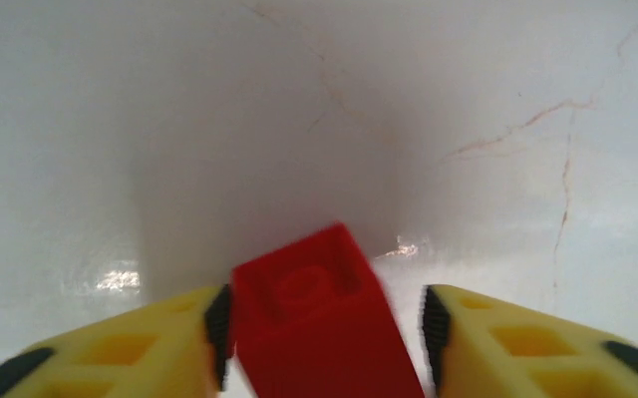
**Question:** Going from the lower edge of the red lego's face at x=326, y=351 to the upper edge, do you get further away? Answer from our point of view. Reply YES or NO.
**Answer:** NO

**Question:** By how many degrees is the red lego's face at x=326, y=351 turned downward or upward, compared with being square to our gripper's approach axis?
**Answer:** Up by 12°

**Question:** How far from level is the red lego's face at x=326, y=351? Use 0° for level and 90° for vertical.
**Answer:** 1°

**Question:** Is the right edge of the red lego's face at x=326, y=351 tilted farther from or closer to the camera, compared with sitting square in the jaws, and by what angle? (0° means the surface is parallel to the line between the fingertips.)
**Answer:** Farther by 12°

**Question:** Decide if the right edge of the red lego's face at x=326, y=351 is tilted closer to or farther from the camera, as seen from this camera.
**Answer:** Farther

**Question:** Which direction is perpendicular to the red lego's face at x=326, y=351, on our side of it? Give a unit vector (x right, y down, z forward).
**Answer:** (0.20, 0.32, -0.93)

